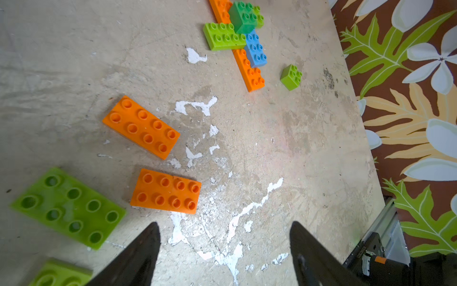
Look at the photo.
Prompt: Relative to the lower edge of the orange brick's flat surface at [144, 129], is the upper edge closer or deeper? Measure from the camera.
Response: Deeper

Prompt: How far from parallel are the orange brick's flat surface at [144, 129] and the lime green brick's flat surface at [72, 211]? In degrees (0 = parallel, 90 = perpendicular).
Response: 2°

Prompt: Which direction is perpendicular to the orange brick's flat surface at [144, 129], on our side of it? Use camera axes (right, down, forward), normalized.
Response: (0.53, -0.17, -0.83)

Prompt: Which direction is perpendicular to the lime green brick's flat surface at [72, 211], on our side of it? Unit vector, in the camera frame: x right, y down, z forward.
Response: (0.53, -0.20, -0.82)

